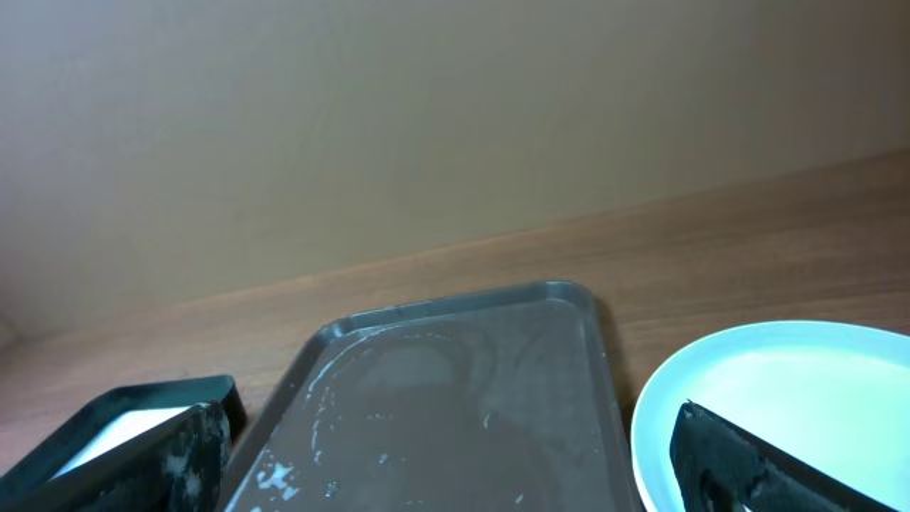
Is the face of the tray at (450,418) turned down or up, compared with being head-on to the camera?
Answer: up
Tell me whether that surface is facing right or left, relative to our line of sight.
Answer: left
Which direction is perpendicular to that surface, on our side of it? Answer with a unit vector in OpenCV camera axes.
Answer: (-0.28, -0.86, -0.42)
